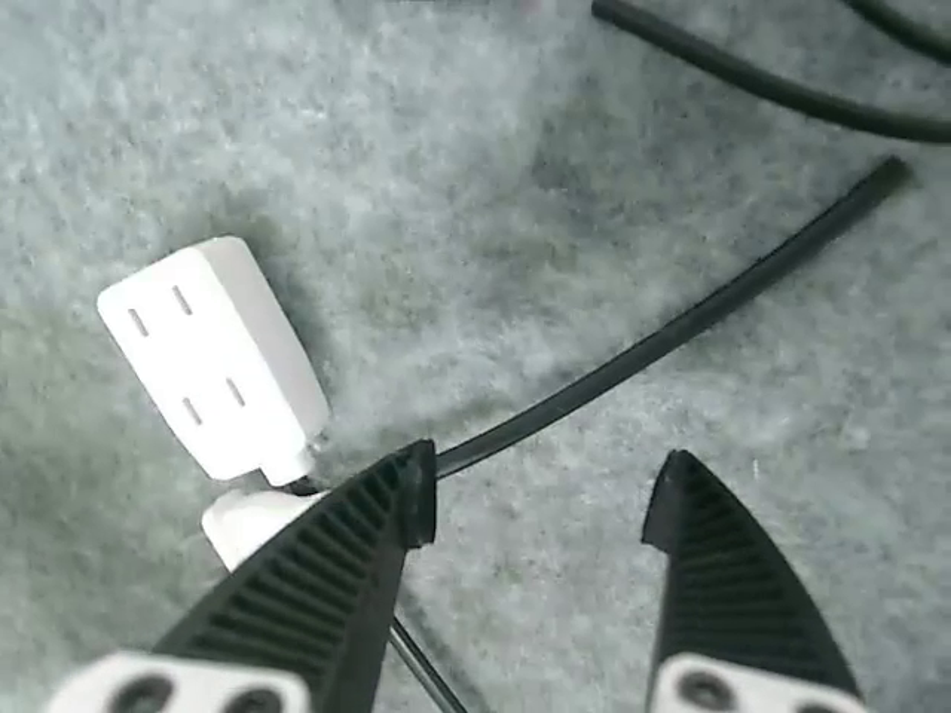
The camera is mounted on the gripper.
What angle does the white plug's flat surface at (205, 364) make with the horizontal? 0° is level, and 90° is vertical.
3°.
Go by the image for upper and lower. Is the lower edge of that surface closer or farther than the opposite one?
Farther.
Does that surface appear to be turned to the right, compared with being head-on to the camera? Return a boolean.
False
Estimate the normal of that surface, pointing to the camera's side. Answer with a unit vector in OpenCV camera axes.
[-0.15, 0.33, -0.93]
